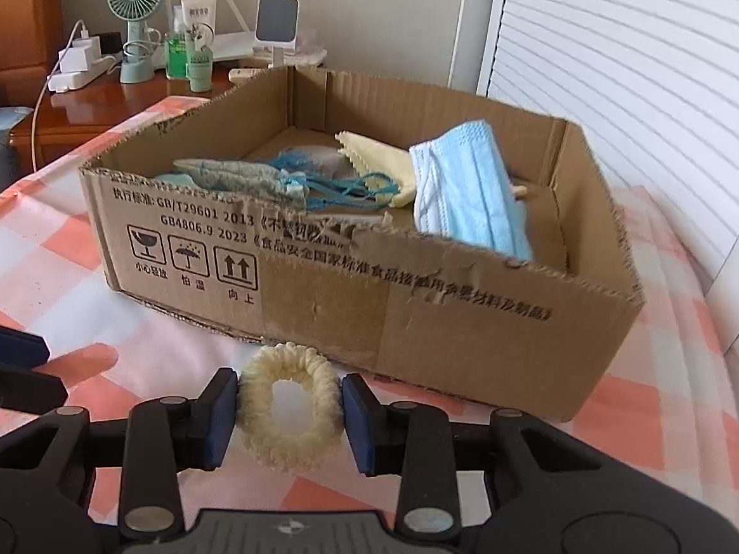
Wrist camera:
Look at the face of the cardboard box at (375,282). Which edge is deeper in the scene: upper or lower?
The lower edge.
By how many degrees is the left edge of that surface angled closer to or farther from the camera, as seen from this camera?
Farther from the camera by 18°.
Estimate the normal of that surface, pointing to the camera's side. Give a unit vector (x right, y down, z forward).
x=-0.26, y=0.57, z=-0.78
